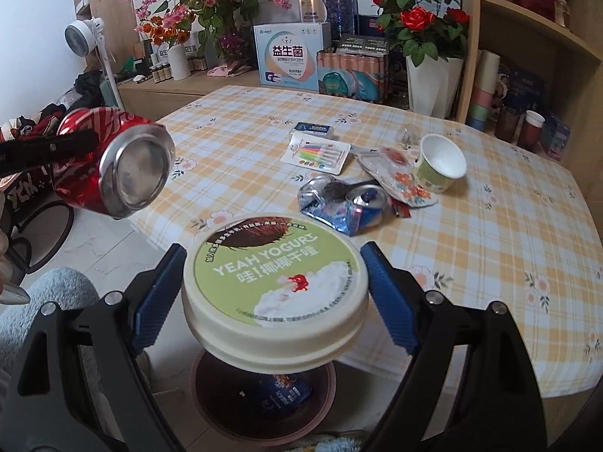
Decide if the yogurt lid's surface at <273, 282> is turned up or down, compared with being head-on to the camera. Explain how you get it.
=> Normal (right, down, forward): [0.11, -0.78, -0.62]
Result: Up
